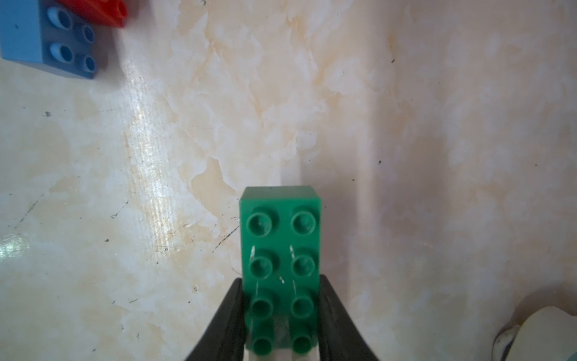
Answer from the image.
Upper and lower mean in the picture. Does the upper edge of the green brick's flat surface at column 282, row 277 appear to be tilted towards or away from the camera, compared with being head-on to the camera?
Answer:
Towards the camera
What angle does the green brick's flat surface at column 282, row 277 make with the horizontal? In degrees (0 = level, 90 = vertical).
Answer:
6 degrees
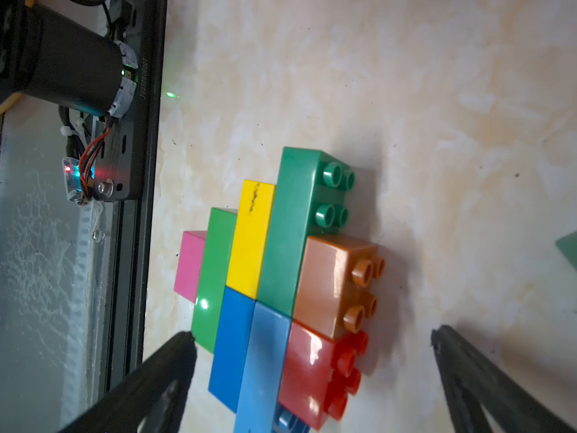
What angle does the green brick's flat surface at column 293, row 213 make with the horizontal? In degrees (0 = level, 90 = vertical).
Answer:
2 degrees
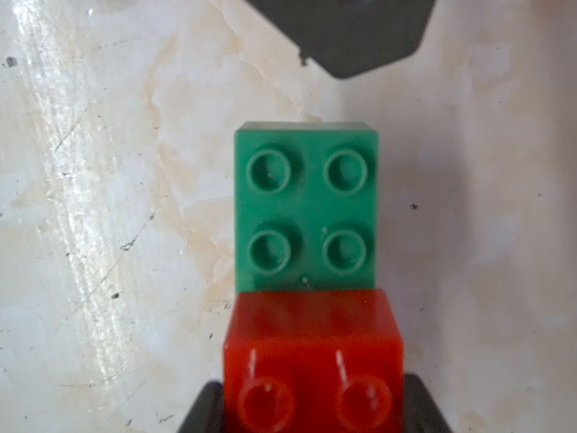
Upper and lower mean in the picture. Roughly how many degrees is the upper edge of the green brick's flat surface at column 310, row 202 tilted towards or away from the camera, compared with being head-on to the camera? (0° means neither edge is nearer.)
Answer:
7 degrees towards the camera
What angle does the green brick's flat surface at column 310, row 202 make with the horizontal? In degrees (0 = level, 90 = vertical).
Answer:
6 degrees
